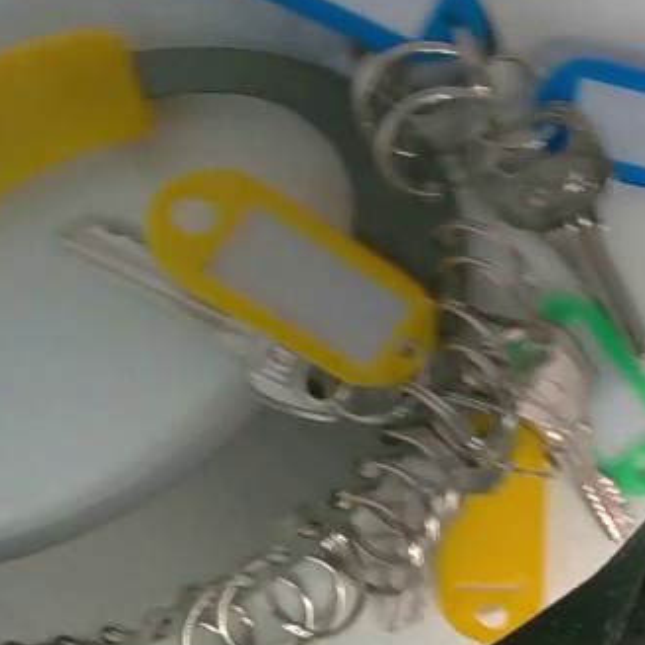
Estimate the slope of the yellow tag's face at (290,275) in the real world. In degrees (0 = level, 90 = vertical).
7°.
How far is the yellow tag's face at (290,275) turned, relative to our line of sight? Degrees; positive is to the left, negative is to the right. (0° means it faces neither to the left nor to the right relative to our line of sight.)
7
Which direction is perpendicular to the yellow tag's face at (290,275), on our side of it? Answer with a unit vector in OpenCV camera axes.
x=-0.10, y=0.06, z=-0.99
